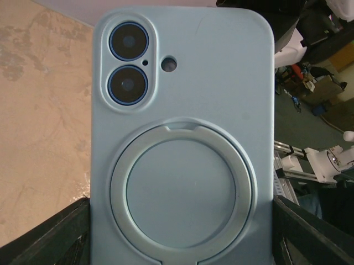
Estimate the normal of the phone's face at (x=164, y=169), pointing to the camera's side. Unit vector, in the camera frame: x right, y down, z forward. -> x=0.02, y=-0.05, z=-1.00
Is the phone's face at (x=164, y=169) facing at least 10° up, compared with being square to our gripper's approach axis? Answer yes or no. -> Yes.
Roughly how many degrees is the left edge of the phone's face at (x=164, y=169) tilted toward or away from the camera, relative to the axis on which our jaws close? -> 3° toward.
